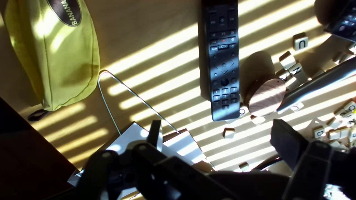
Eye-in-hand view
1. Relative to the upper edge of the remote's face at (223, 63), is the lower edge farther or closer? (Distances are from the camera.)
farther
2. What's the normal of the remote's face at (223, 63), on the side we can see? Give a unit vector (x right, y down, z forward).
(0.05, 0.43, -0.90)
